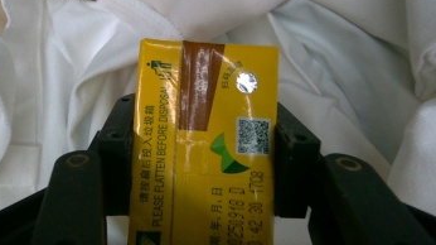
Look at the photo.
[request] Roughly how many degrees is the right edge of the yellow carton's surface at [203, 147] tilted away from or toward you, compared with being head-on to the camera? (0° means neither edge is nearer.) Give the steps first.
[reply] Normal (right, down, forward): (0.16, 0.03, -0.99)
Result: away from me by 6°
